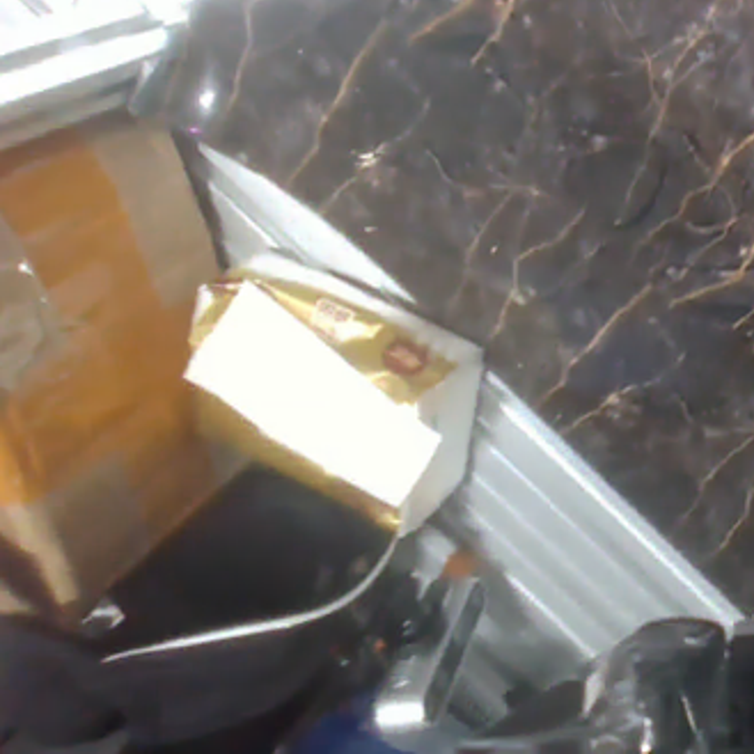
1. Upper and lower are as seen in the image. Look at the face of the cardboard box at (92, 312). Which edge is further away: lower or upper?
Lower.
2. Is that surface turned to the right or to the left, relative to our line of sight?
Right.
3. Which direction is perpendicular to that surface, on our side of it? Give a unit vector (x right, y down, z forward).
x=0.80, y=0.16, z=-0.57
